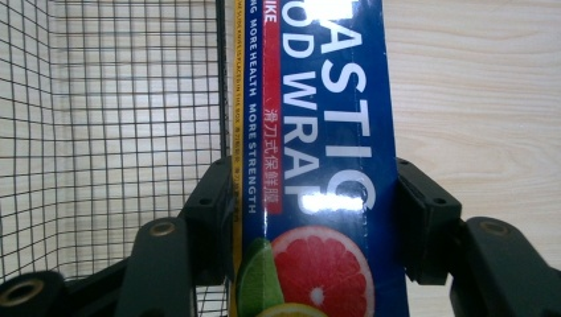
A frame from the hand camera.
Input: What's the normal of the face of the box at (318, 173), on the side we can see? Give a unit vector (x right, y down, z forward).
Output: [0.14, -0.23, -0.96]
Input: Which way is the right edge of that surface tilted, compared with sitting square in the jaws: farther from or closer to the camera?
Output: farther from the camera
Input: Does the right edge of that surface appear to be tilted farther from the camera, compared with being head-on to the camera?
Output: yep
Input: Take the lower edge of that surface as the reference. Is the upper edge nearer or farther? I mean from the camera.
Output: farther
